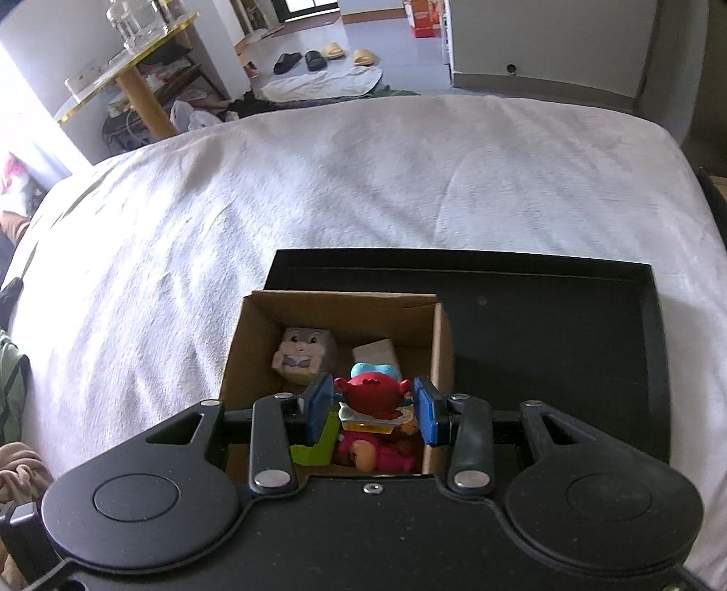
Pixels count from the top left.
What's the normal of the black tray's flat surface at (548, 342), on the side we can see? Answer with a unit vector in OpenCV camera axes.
x=-0.21, y=-0.43, z=-0.88
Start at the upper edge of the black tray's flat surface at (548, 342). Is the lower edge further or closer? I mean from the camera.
closer
